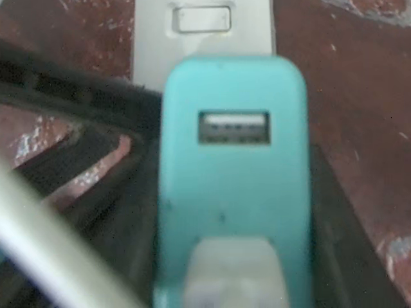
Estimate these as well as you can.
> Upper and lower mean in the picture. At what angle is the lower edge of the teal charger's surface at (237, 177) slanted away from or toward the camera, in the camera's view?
away from the camera by 12°
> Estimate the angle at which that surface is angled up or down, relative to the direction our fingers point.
up by 44°
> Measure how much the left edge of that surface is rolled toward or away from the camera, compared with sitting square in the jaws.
0°
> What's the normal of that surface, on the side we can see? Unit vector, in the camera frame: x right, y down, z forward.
x=-0.05, y=0.17, z=-0.98
